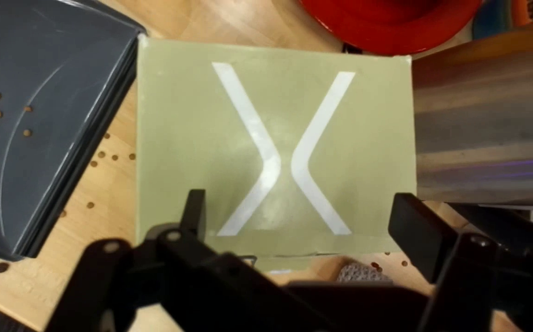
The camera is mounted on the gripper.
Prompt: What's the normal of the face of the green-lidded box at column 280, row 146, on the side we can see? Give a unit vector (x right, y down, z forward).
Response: [0.27, -0.06, -0.96]

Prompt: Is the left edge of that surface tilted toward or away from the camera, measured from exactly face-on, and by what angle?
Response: 18° toward

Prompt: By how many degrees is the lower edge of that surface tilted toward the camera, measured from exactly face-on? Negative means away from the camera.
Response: 7

